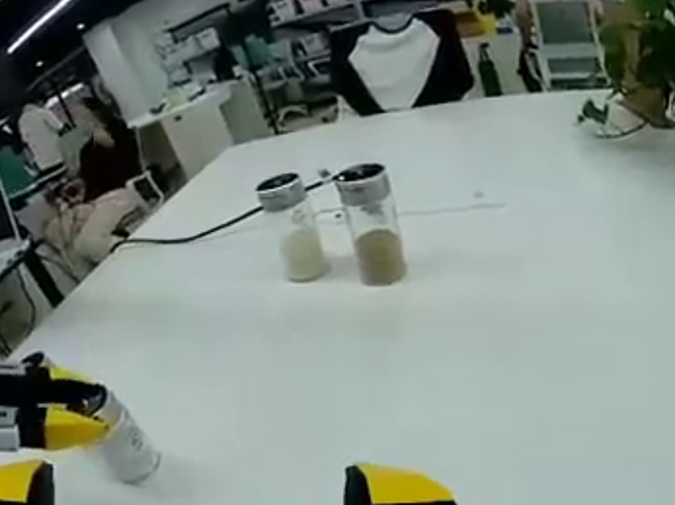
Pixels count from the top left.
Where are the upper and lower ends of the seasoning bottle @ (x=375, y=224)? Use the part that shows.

(x=361, y=164) and (x=386, y=284)

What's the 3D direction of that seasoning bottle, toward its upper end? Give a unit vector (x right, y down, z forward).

(-0.22, -0.86, -0.46)

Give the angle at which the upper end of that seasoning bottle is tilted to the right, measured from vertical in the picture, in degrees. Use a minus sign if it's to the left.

-12

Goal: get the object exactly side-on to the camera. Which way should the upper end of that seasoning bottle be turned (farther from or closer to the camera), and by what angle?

turn it 26° farther from the camera

